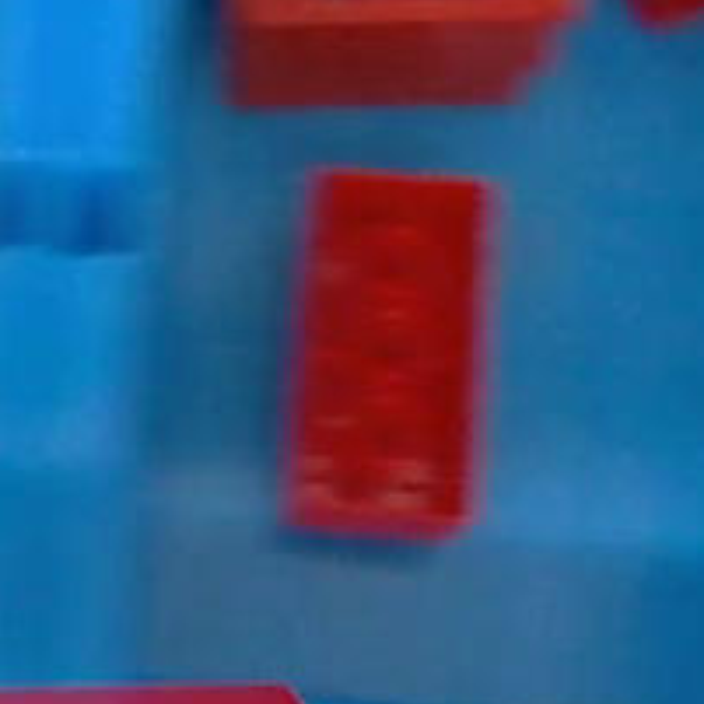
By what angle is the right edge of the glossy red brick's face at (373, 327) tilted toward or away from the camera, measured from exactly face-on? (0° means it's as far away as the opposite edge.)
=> 8° away from the camera
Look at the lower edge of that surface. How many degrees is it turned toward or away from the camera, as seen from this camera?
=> 17° toward the camera
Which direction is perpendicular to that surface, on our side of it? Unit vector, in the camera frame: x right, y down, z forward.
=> [0.12, -0.27, -0.96]
